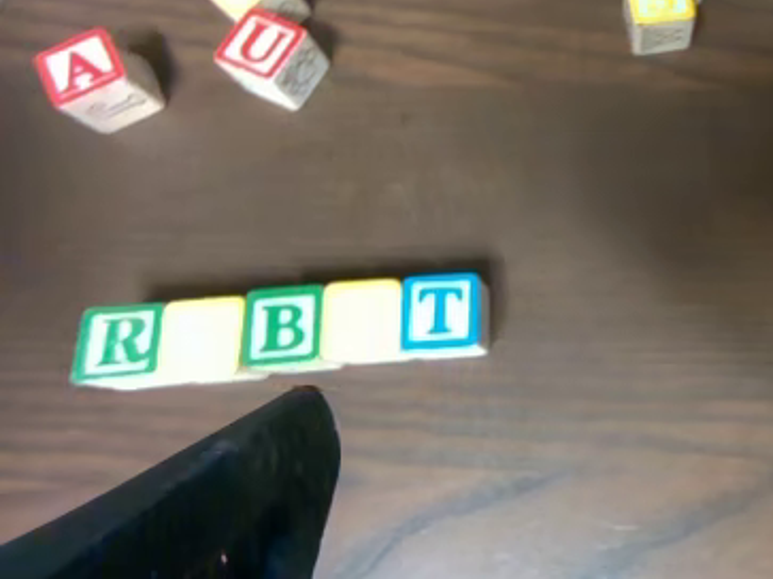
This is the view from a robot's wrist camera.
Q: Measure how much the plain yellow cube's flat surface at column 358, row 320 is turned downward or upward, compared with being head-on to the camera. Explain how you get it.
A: Normal (right, down, forward): (-0.30, -0.18, -0.94)
Result: 9 degrees up.
